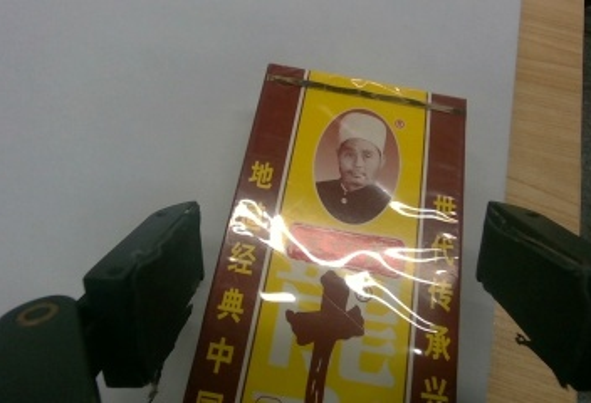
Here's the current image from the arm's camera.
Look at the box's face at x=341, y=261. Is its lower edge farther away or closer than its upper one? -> Closer
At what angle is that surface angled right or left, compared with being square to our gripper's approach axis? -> 3 degrees right
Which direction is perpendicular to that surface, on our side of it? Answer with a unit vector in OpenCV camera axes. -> x=0.02, y=-0.31, z=-0.95
